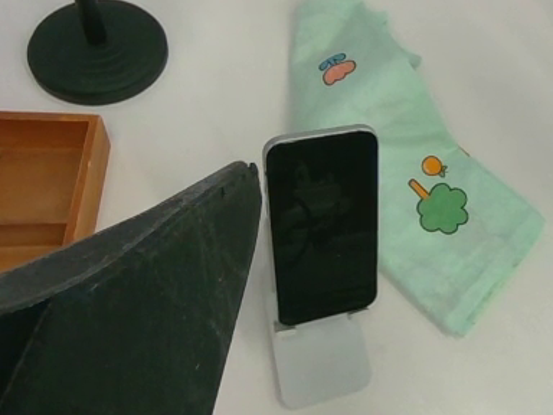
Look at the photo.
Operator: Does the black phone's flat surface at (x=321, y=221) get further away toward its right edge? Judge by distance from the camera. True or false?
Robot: true
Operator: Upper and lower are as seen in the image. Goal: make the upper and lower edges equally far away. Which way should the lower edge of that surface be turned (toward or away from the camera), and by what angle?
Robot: turn it toward the camera by 36 degrees
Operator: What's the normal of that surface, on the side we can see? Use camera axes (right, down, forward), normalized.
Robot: (0.17, 0.56, -0.81)
